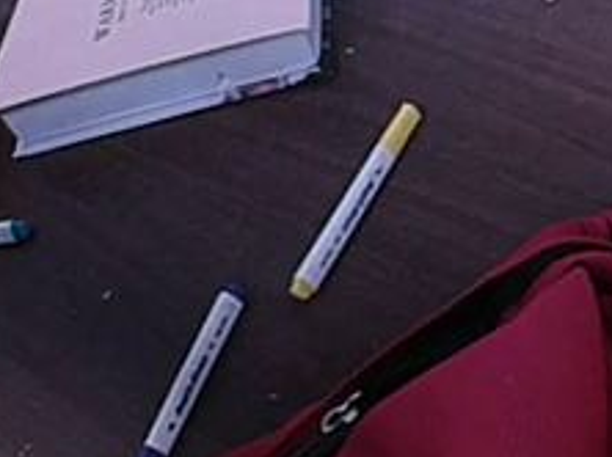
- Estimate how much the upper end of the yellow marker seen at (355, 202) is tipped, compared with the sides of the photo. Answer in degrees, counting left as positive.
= -32
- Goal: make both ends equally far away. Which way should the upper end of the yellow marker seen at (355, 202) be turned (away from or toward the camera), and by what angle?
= Turn it 24 deg toward the camera.
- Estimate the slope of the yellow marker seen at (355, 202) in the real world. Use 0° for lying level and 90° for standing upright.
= 0 deg.
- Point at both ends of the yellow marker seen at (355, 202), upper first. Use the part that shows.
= (415, 106) and (296, 298)
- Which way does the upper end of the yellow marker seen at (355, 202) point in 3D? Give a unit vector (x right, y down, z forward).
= x=0.51, y=-0.79, z=0.35
